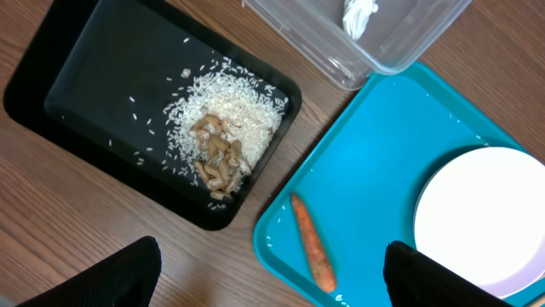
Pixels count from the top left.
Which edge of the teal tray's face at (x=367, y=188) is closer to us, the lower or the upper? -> the upper edge
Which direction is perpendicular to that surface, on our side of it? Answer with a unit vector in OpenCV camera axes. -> x=0.03, y=0.08, z=-1.00
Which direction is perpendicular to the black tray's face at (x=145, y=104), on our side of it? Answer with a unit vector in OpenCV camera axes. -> x=0.02, y=0.08, z=-1.00
